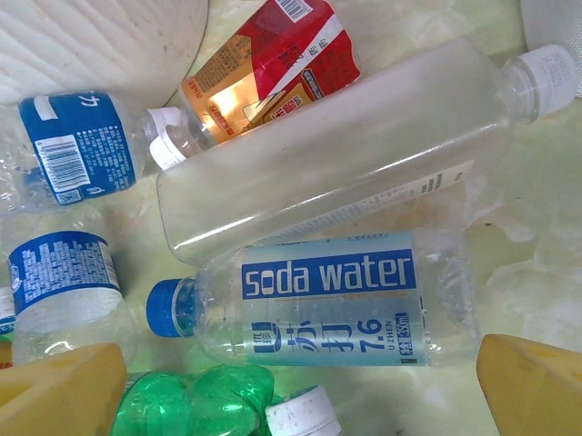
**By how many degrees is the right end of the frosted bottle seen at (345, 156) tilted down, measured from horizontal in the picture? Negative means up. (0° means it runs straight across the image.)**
-21

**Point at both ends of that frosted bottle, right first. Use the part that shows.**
(575, 68) and (161, 227)

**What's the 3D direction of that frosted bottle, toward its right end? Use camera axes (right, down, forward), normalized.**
(0.92, -0.33, -0.23)

